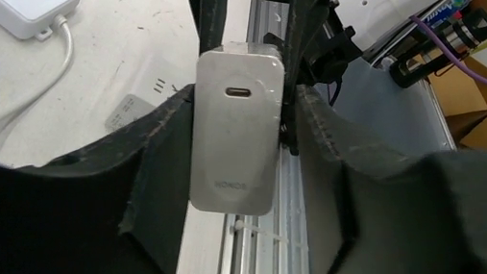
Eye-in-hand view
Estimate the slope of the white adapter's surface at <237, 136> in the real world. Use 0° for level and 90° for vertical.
63°

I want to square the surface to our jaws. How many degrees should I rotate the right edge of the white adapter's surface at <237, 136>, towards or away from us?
turn it 3° away from us

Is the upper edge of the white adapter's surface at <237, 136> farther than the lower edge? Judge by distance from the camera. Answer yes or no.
no

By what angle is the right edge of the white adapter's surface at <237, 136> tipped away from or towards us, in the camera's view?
7° towards

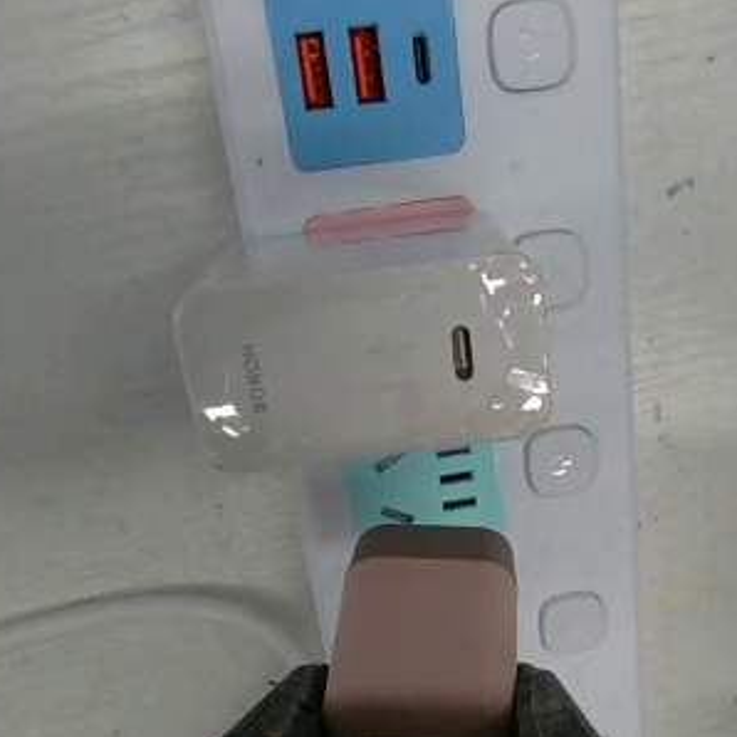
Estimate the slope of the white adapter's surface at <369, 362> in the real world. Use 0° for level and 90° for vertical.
3°

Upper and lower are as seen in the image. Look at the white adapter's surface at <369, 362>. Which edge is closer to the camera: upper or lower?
upper

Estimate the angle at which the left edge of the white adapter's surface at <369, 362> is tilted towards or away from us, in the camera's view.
2° towards

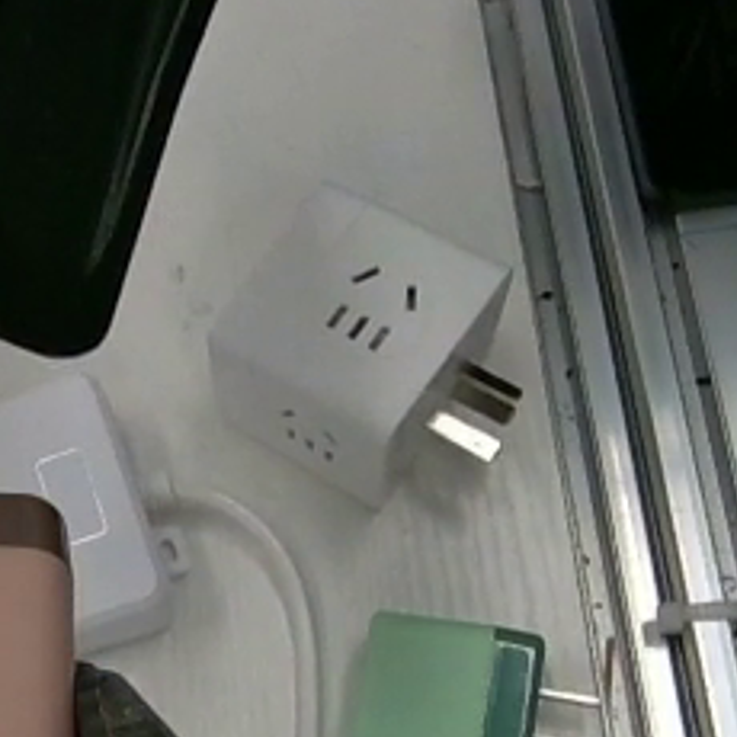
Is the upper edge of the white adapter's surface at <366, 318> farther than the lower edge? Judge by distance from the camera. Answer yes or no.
yes

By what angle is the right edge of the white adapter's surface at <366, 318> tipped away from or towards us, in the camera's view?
1° away

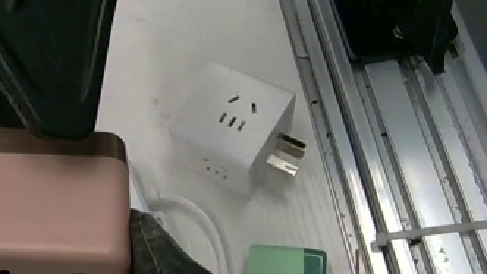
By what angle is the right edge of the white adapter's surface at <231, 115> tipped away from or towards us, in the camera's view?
3° towards

